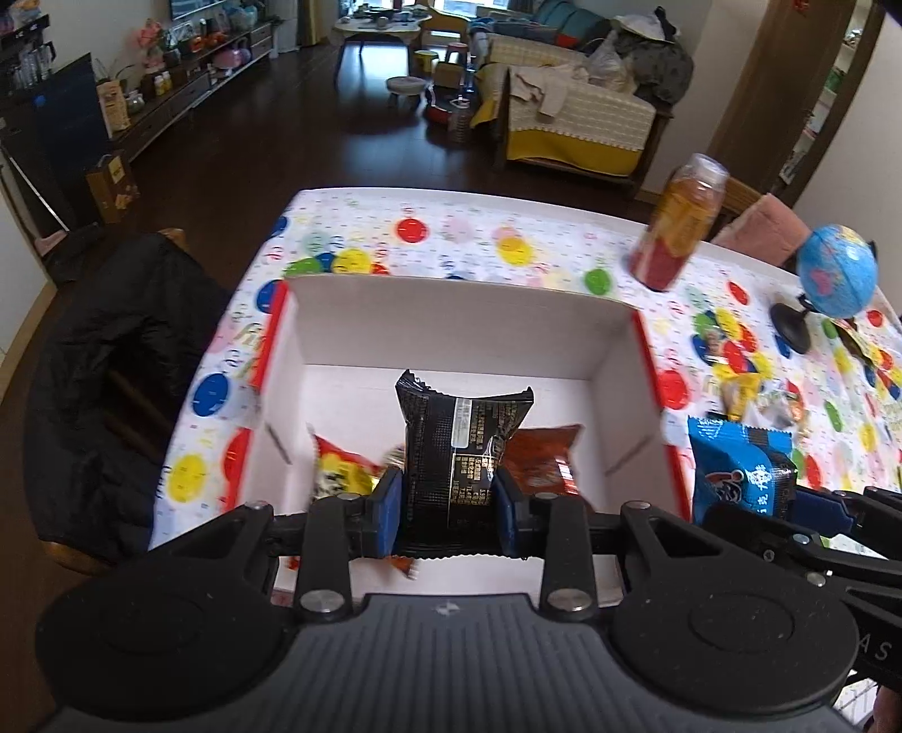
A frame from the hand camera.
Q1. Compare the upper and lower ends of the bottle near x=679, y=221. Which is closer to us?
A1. The upper end

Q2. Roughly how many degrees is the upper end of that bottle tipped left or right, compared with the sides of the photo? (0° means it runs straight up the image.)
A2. Right by 27 degrees

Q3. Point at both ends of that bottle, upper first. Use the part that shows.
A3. x=710, y=157 and x=645, y=285

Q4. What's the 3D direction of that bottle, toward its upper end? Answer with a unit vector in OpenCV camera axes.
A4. [0.20, -0.67, -0.72]

